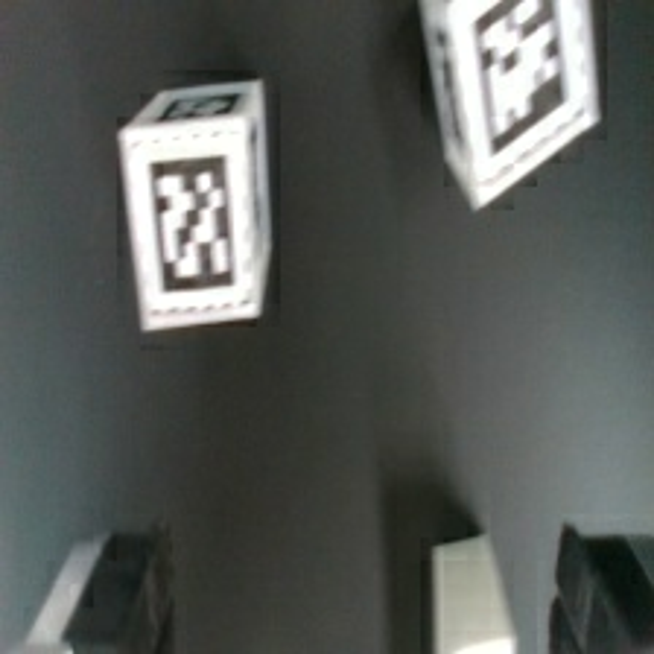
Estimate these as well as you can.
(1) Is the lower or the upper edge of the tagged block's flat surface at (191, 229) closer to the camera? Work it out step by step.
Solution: Normal (right, down, forward): (0.03, 0.41, -0.91)
Result: upper
